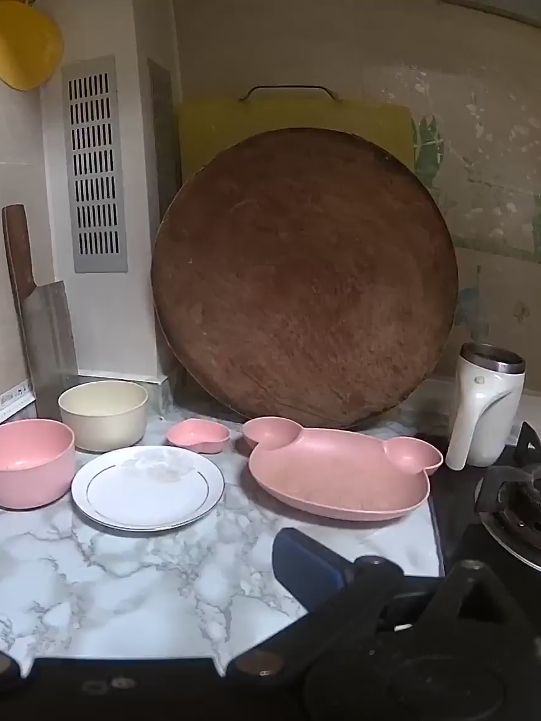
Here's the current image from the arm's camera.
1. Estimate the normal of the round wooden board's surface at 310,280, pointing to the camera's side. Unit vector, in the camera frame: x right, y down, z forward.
x=-0.04, y=0.35, z=-0.94
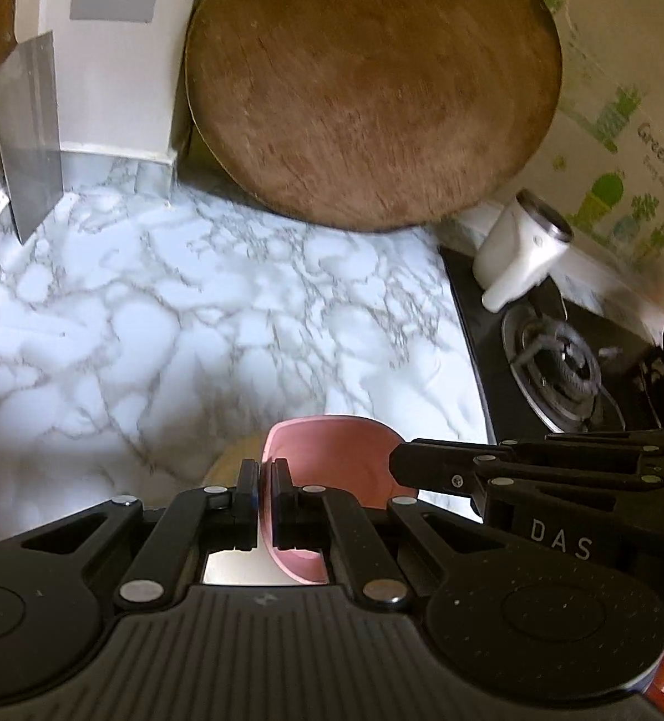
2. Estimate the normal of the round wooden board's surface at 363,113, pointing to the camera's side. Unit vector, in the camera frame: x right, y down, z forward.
x=0.13, y=0.86, z=-0.49
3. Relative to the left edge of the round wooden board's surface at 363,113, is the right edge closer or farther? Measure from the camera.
Farther
